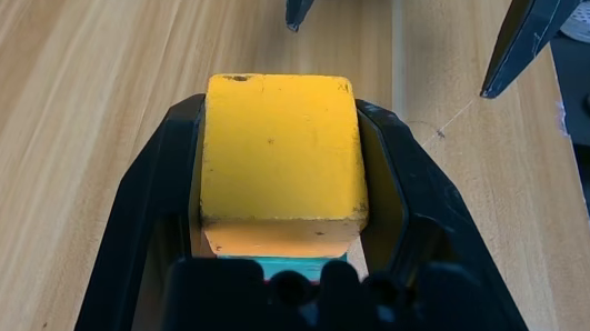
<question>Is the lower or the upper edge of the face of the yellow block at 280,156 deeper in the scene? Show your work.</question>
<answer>Normal (right, down, forward): (0.10, -0.35, -0.93)
Result: upper</answer>
